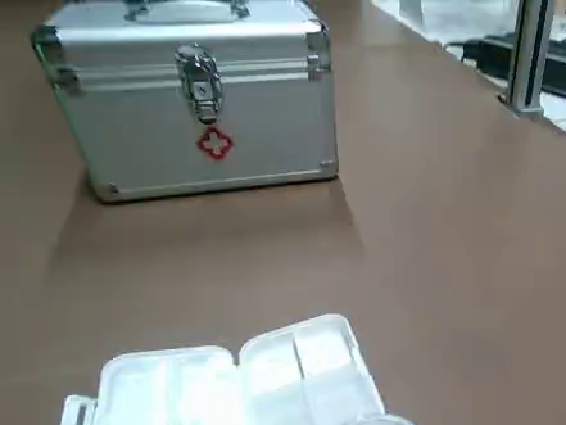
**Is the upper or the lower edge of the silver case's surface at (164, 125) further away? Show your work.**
Normal (right, down, forward): (0.10, 0.46, -0.88)
Result: Lower

